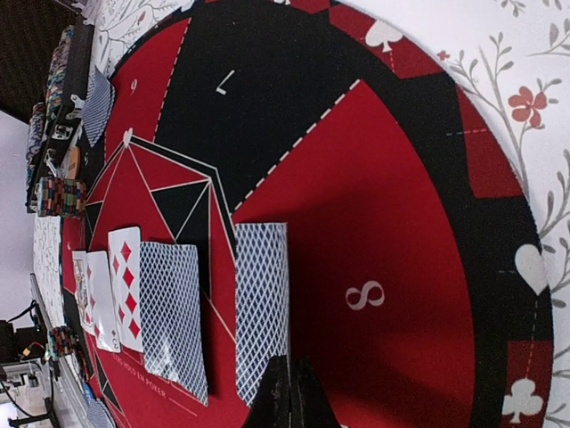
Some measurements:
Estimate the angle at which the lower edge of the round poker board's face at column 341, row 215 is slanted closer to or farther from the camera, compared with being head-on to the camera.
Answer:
2° closer to the camera.
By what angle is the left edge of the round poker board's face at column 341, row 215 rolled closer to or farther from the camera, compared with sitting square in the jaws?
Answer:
35° farther from the camera.
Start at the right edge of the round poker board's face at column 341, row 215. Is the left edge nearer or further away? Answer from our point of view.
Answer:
Further away.
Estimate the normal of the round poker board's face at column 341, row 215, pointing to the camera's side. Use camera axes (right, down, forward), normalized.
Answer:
(-0.58, -0.04, -0.81)
